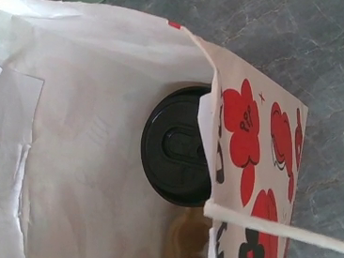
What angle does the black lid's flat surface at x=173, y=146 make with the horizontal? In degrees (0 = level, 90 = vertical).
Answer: 2 degrees
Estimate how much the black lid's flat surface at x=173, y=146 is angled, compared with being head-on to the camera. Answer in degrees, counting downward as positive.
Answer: -6
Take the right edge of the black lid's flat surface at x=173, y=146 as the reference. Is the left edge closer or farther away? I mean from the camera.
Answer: farther away
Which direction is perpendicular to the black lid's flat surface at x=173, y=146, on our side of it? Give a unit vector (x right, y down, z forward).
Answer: x=-0.50, y=-0.13, z=-0.86
